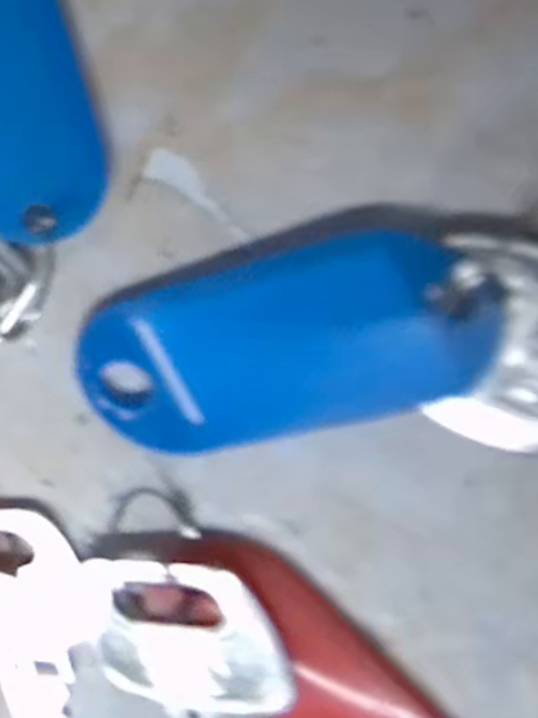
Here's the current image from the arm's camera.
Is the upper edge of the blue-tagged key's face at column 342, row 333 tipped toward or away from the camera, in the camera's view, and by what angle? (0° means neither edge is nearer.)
16 degrees toward the camera
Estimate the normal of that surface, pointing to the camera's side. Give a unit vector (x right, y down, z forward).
(-0.06, 0.29, -0.96)
